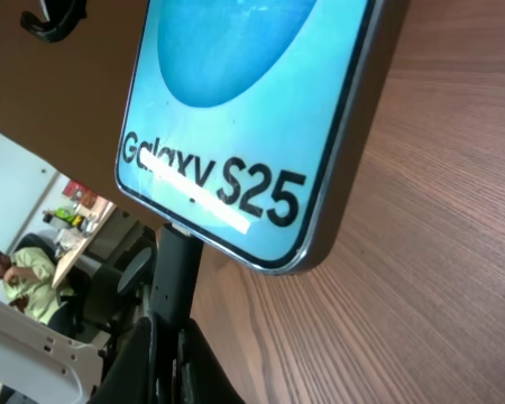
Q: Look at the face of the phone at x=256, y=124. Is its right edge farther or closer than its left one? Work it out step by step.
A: Normal (right, down, forward): x=-0.65, y=-0.08, z=-0.75
Result: closer
